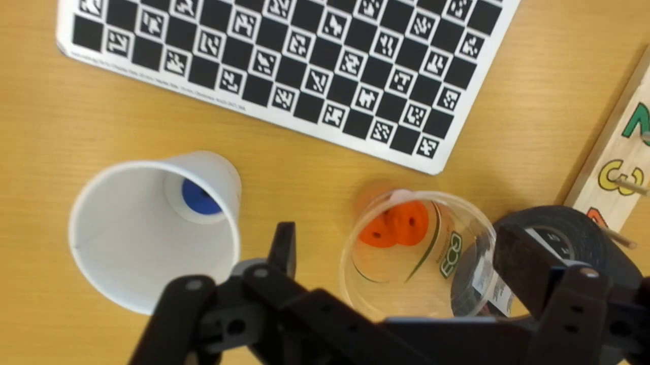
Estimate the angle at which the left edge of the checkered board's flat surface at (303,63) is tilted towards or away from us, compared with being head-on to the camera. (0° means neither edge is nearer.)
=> 0 degrees
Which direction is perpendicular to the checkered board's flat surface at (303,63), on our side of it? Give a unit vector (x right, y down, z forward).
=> [0.05, 0.35, -0.94]
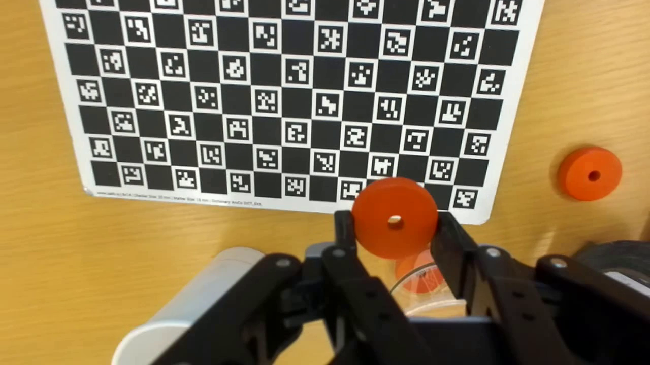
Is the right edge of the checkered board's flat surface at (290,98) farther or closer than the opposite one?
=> closer
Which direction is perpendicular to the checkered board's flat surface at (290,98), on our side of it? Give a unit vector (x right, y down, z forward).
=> [-0.07, 0.39, -0.92]
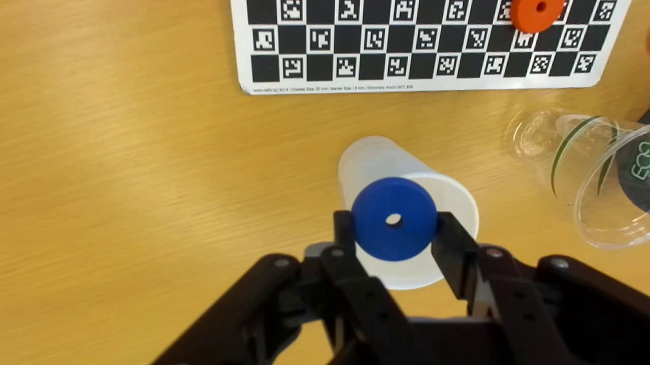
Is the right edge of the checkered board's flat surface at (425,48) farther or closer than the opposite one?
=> farther
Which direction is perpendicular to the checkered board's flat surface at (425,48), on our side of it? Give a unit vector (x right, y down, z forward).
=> [0.14, 0.51, -0.85]
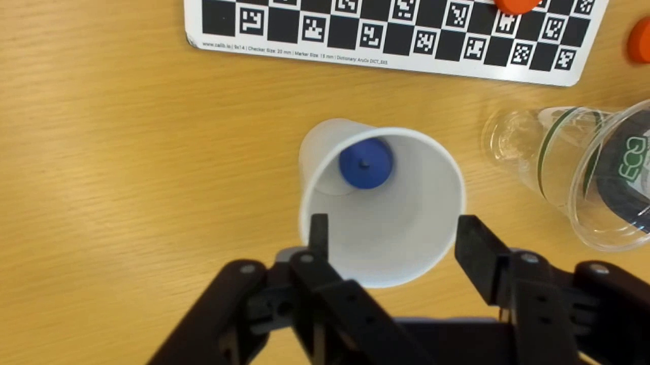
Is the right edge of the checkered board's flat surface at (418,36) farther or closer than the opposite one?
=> farther
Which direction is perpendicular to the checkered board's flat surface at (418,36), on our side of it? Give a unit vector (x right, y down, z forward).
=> [0.20, 0.40, -0.89]
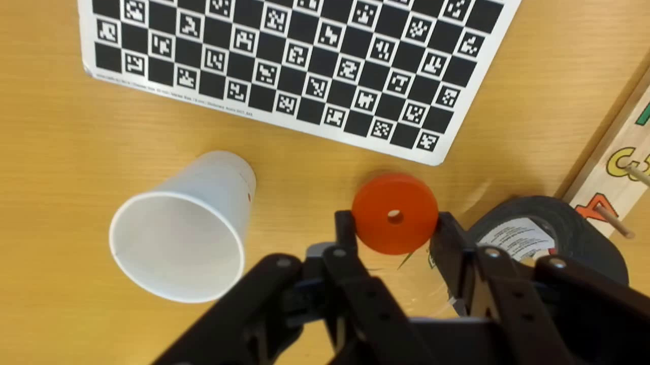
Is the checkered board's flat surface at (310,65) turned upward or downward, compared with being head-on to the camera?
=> down
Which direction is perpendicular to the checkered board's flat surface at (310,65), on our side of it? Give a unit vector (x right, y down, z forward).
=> [-0.05, 0.51, -0.86]
